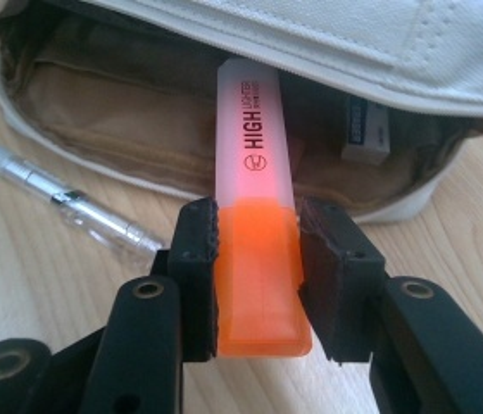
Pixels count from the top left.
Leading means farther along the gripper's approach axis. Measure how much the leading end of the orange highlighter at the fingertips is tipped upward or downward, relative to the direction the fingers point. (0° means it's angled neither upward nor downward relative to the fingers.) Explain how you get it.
Ends: upper (245, 58); lower (262, 357)
Axis, lower to upper (right, down, forward): x=-0.03, y=-0.85, z=0.53
Fingers: x=-0.05, y=-0.31, z=0.95
Result: up by 40 degrees
